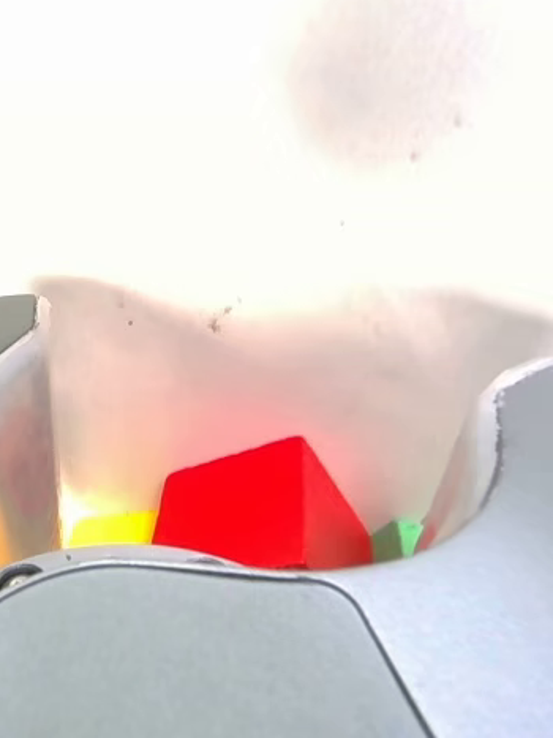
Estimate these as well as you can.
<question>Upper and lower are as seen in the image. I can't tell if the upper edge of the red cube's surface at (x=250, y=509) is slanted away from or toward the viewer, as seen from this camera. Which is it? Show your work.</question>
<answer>Normal (right, down, forward): x=-0.44, y=-0.71, z=-0.55
Result: Away.</answer>
